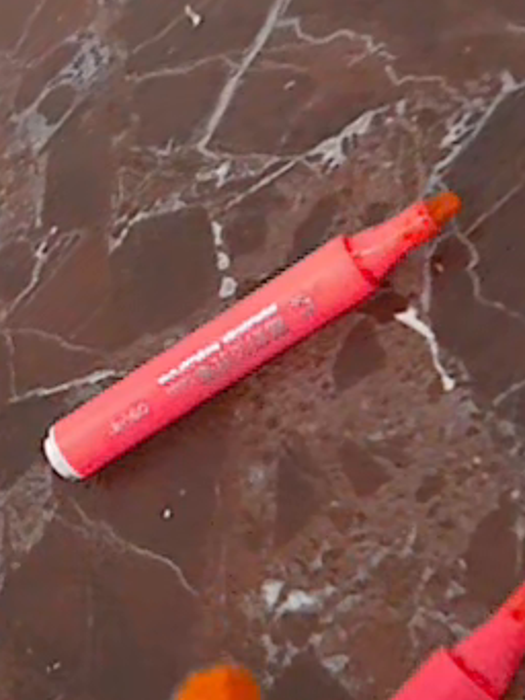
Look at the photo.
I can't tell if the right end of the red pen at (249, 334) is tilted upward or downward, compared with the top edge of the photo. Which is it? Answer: Upward
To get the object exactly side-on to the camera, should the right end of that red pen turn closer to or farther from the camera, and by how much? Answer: Turn it farther from the camera by 20 deg
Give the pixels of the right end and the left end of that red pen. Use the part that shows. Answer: (457, 198) and (50, 465)
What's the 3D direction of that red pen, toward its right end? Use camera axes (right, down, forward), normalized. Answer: x=0.81, y=-0.49, z=-0.32
